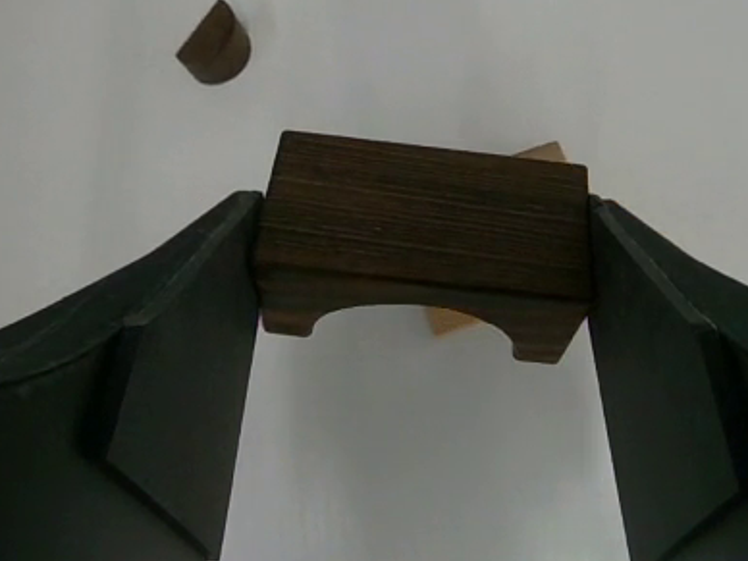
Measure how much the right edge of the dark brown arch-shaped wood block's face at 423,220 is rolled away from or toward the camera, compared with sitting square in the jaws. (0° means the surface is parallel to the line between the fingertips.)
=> 5 deg away.
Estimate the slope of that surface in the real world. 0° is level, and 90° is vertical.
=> 15 deg.
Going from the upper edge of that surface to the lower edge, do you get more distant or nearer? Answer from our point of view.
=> Nearer.
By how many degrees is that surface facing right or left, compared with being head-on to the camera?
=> 6 deg right.
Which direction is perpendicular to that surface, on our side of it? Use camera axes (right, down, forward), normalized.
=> (0.03, -0.36, -0.93)
